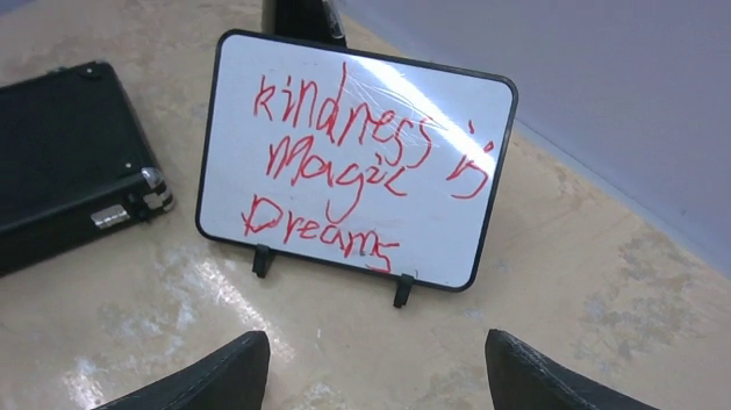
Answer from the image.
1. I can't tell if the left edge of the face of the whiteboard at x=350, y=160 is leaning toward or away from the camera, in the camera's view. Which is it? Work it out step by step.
Normal (right, down, forward): [-0.14, 0.00, -0.99]
Result: away
